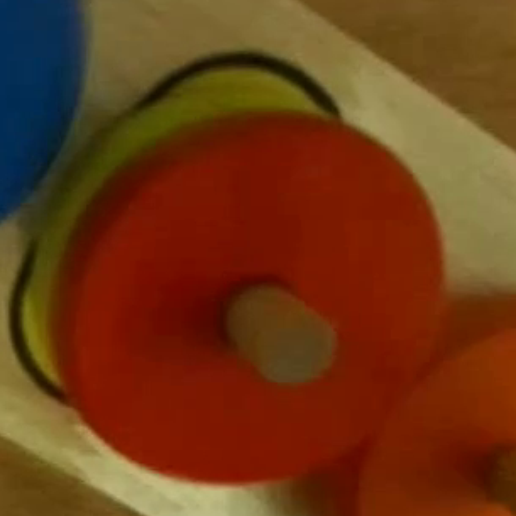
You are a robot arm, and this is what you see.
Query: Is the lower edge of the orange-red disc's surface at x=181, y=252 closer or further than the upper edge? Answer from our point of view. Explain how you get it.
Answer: Normal (right, down, forward): [0.34, 0.25, -0.91]
Result: Further.
